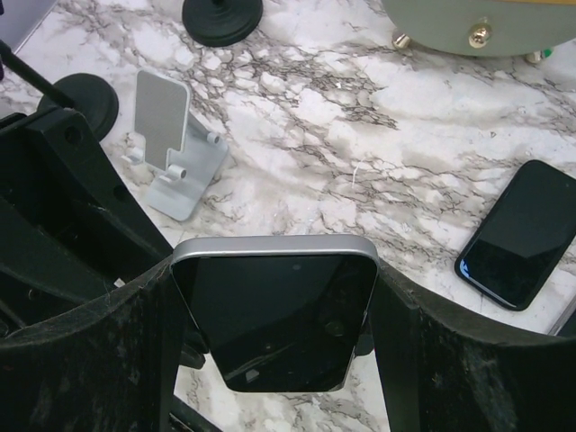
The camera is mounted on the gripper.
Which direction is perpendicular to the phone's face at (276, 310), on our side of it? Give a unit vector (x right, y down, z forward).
[0.02, 0.69, -0.73]
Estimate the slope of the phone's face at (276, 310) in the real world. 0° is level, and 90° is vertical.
59 deg
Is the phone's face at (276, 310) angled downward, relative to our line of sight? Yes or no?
Yes
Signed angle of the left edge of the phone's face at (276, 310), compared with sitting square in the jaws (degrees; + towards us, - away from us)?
1
